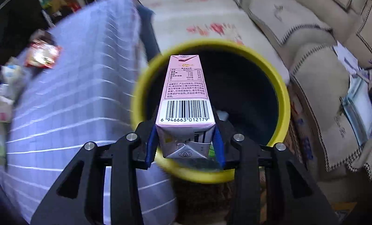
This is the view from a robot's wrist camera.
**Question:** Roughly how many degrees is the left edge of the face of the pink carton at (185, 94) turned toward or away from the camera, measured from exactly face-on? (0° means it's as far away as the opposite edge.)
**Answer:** away by 2 degrees

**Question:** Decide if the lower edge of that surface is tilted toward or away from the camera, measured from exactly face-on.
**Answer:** toward

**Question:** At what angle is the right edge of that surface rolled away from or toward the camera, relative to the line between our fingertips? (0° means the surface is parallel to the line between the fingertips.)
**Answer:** toward by 2 degrees

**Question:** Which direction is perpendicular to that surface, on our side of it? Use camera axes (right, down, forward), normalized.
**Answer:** [-0.02, -0.68, -0.73]

